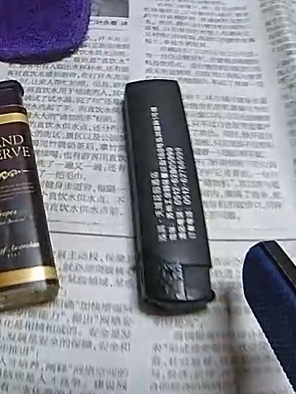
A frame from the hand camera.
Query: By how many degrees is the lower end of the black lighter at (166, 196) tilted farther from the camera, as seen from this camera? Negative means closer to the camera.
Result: -24
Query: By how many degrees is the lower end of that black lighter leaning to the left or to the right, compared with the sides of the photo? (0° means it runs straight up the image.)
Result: 4° to the right
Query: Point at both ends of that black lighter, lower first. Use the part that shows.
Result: (171, 314) and (156, 78)
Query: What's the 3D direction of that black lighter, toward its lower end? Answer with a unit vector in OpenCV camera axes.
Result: (0.05, 0.92, -0.39)
